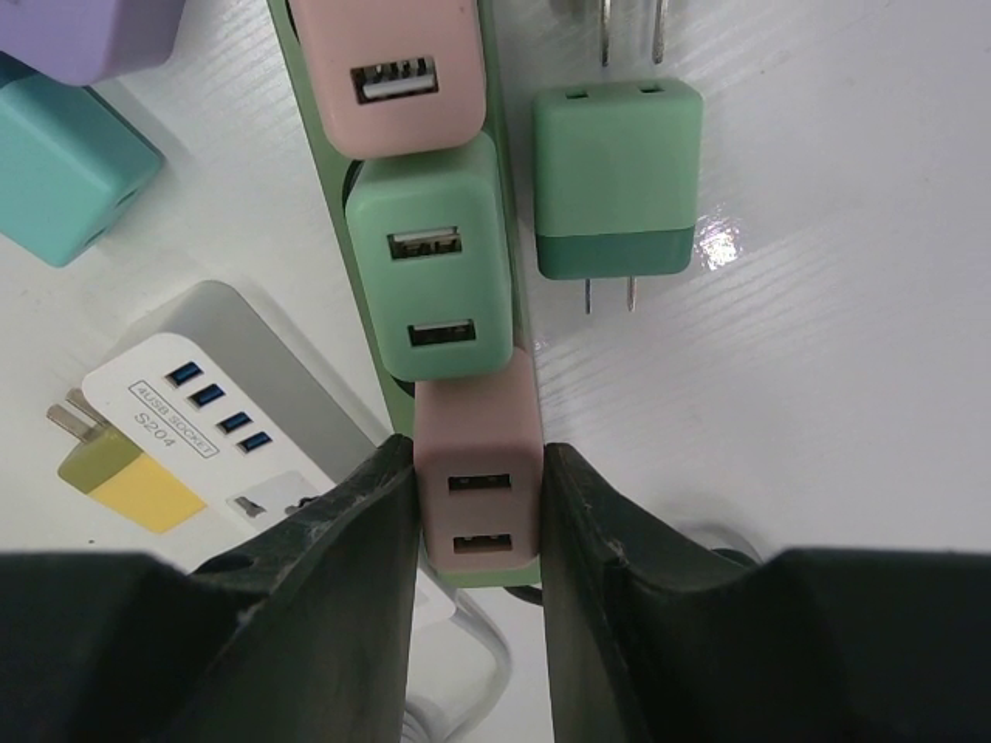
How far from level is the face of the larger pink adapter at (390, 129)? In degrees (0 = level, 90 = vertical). 3 degrees.
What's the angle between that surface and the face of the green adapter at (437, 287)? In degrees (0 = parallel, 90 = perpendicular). 2 degrees.
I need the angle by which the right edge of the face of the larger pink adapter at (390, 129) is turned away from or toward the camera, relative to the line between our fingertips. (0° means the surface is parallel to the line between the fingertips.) 1 degree away.
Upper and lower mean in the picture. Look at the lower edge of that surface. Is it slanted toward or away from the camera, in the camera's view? Away.
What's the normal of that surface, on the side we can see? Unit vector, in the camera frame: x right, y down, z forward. x=0.02, y=0.59, z=-0.81
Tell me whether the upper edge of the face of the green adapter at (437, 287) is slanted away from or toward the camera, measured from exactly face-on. Toward.
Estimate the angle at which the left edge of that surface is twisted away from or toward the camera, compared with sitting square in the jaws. 1 degree toward.
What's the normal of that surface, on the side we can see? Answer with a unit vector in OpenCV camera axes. x=0.02, y=0.57, z=-0.82
